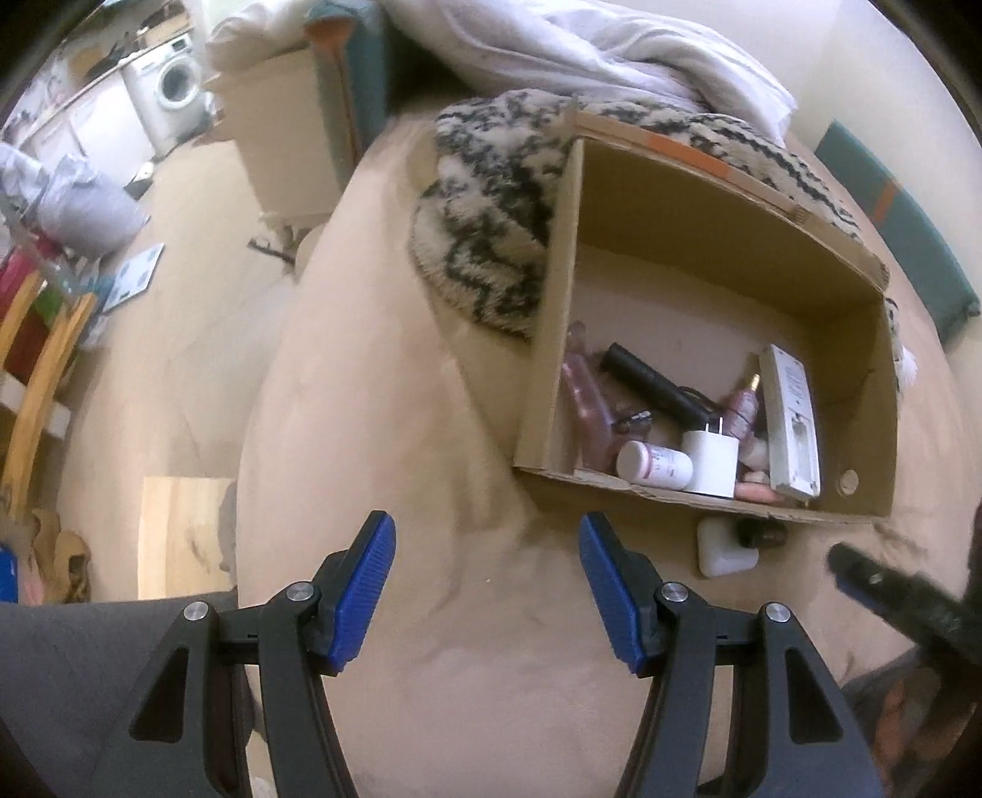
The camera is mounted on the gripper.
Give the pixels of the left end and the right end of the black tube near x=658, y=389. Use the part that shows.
x=606, y=352 and x=708, y=429
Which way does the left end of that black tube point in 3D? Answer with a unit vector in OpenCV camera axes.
[-0.82, -0.56, 0.10]
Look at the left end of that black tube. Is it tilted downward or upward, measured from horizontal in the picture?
up
